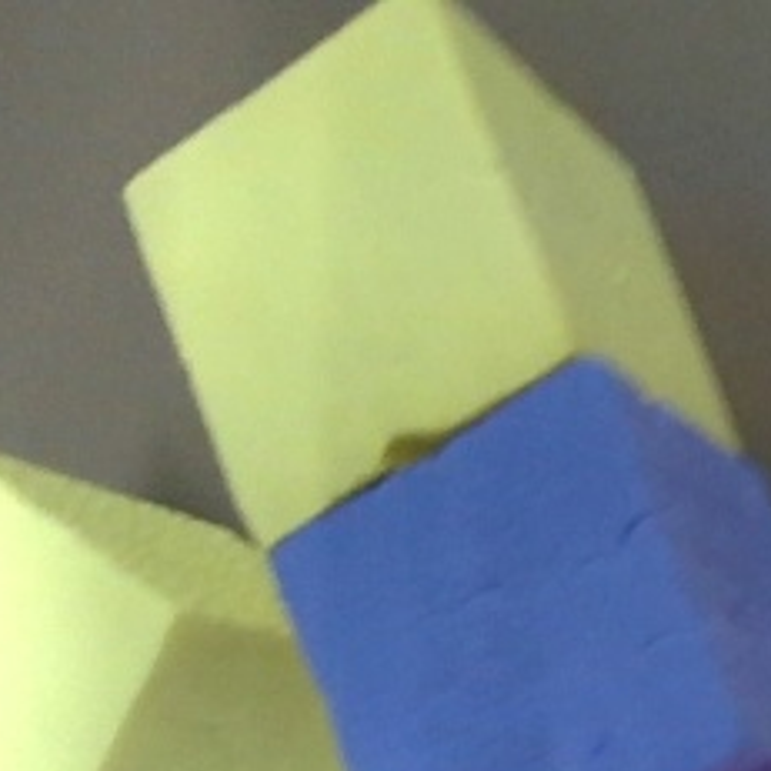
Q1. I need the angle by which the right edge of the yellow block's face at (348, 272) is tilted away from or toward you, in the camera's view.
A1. Toward me by 40 degrees

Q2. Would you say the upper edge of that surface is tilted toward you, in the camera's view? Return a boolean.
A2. False

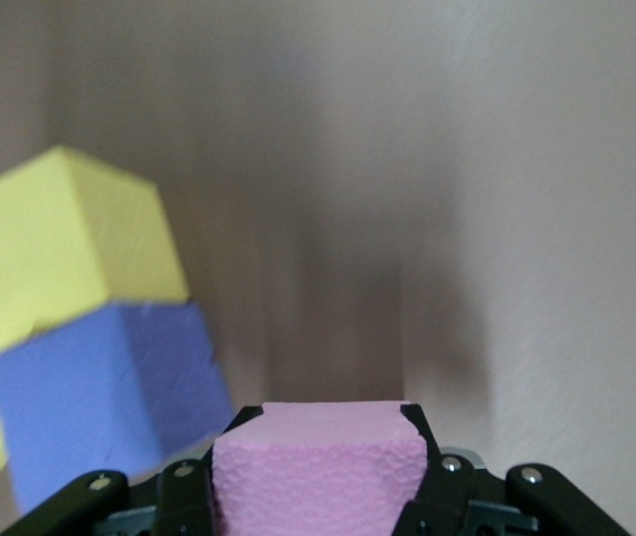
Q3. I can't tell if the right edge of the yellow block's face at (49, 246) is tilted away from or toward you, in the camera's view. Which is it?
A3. Toward me

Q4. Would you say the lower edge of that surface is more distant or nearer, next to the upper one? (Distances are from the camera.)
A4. Nearer

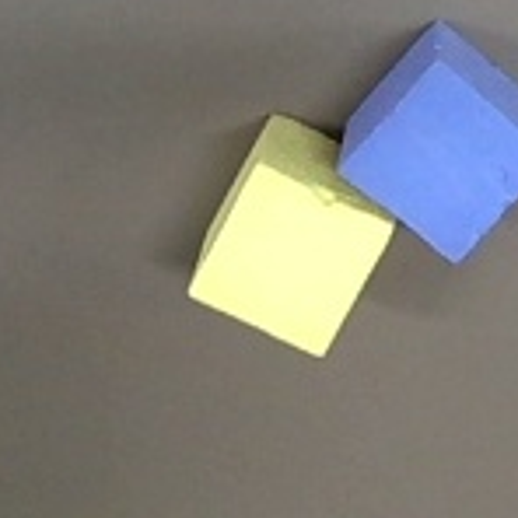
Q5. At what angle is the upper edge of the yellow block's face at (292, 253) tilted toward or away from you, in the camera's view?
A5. Toward me by 23 degrees

